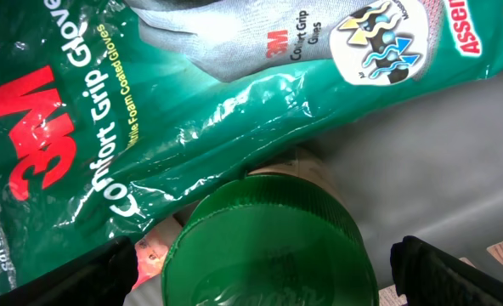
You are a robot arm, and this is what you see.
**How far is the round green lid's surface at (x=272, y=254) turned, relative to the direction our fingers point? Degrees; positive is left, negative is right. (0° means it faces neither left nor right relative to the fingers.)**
7

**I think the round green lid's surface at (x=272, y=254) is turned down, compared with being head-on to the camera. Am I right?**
Yes.

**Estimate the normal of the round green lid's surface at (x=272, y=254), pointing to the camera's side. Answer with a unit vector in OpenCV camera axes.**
x=-0.17, y=0.14, z=-0.98

